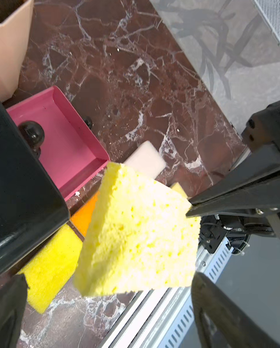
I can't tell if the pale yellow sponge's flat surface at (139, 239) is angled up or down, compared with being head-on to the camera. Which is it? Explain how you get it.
Normal (right, down, forward): (0.70, 0.11, -0.71)
Result: Down

